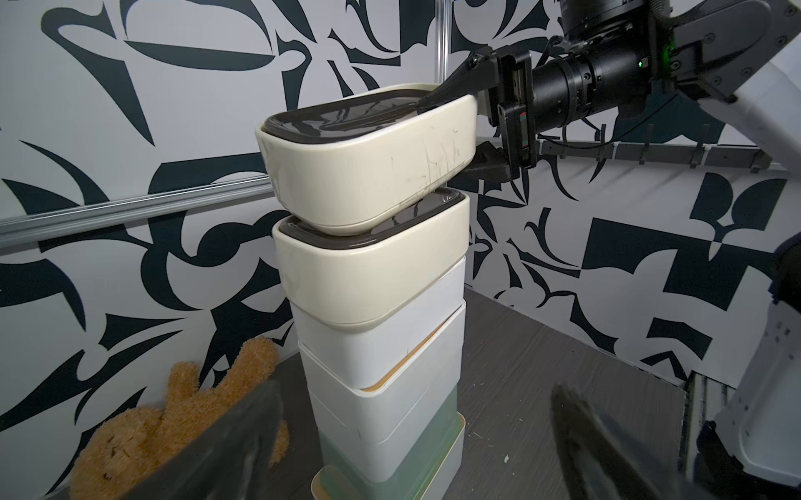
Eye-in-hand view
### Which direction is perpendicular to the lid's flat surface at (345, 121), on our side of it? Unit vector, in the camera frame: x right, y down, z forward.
[-0.09, -0.78, -0.62]

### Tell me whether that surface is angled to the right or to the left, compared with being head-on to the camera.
to the left

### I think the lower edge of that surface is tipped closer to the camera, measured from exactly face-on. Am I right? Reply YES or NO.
YES

